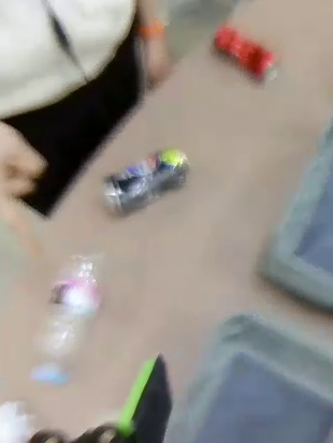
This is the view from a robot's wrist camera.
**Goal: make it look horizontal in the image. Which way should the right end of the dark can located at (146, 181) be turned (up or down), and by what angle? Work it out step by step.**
Ends: right (187, 160); left (106, 203)
Result: Turn it down by 28°.

